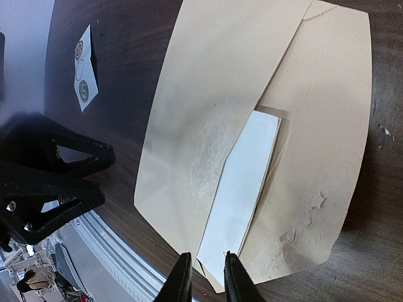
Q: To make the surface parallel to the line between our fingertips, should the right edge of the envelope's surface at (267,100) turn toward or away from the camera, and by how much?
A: Turn it 37° away from the camera
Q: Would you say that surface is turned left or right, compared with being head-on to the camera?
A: Left
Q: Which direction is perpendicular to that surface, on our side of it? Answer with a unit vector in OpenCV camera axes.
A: x=-0.61, y=0.16, z=-0.77
